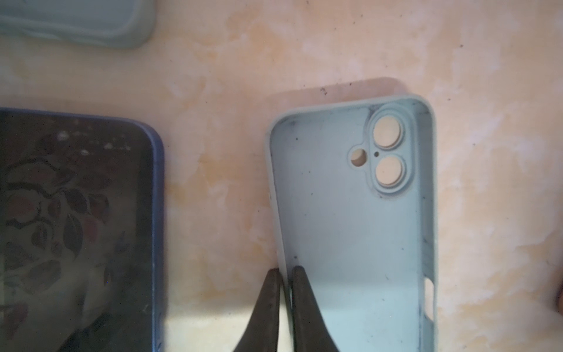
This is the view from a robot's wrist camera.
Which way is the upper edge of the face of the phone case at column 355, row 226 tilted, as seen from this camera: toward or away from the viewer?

toward

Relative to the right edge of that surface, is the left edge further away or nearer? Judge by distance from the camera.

nearer

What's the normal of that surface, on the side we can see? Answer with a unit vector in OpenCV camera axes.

[0.07, 0.16, -0.98]

